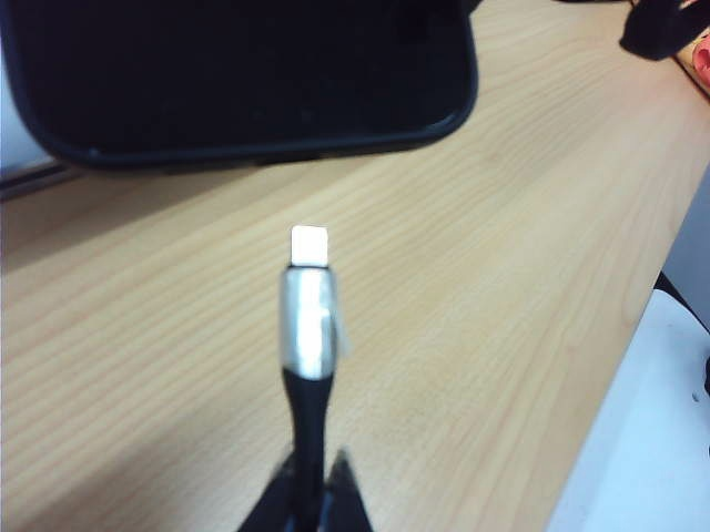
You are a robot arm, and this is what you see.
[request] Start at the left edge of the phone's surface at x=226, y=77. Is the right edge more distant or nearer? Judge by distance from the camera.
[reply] More distant.
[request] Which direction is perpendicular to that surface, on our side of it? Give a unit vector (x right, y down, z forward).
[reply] x=0.41, y=0.00, z=-0.91
